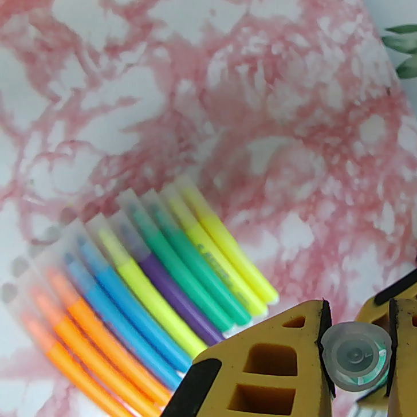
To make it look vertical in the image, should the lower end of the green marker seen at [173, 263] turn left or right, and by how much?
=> Turn it left by 38 degrees
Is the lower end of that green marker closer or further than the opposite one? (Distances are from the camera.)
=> Further
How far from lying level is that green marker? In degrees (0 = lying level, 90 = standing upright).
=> 3 degrees
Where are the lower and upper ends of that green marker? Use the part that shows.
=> [229, 330] and [123, 192]
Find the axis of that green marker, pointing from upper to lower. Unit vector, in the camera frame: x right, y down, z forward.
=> (0.56, 0.81, 0.18)
